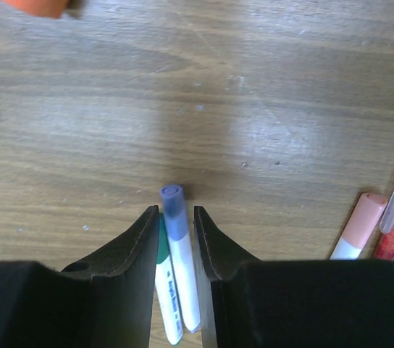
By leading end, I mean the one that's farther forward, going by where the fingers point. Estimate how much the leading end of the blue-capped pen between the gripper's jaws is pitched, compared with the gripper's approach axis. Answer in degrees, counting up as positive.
69
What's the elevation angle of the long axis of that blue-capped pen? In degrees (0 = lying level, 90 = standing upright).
1°
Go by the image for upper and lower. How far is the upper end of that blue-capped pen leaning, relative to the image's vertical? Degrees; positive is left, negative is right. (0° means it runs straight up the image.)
9
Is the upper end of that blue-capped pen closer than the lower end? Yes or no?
yes
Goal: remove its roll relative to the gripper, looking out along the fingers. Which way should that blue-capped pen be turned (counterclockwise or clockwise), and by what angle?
turn it 6° clockwise
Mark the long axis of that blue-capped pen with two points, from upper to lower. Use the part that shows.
(x=170, y=185) and (x=193, y=332)
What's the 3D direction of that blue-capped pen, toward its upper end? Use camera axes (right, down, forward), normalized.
x=-0.09, y=-0.87, z=-0.48
